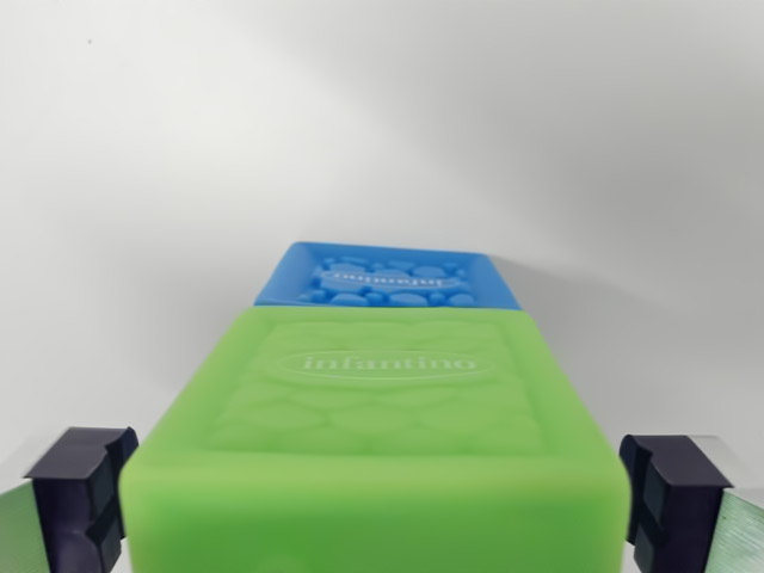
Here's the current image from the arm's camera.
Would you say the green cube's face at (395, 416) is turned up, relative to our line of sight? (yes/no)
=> Yes
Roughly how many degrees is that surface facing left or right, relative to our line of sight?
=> Right by 7 degrees
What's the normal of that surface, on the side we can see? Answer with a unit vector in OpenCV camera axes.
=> x=0.06, y=-0.94, z=-0.34
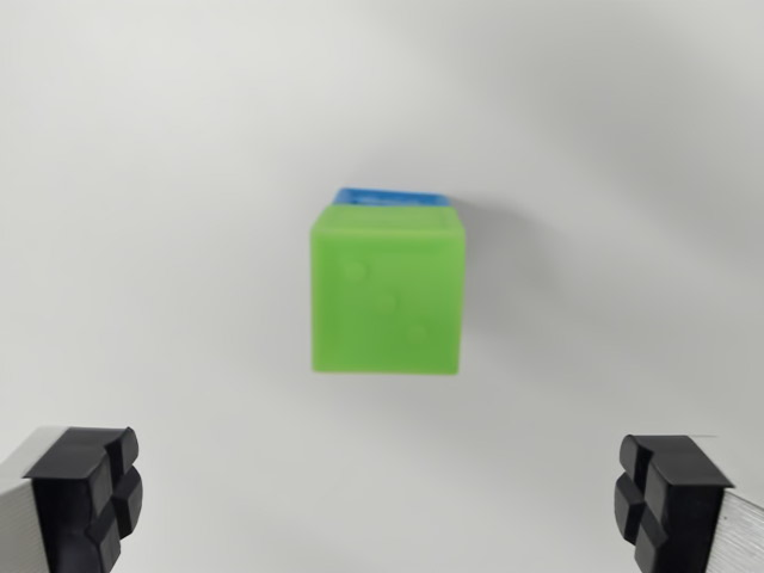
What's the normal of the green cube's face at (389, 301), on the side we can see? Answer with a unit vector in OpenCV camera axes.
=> x=-0.01, y=0.26, z=-0.97
